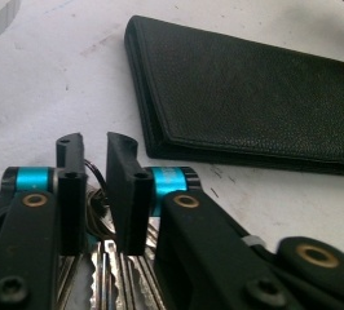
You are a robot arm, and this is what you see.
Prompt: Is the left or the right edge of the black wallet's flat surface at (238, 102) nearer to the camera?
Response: left

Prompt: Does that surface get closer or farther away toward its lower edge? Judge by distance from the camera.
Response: closer

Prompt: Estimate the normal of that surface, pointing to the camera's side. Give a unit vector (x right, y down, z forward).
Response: (0.51, -0.50, -0.70)

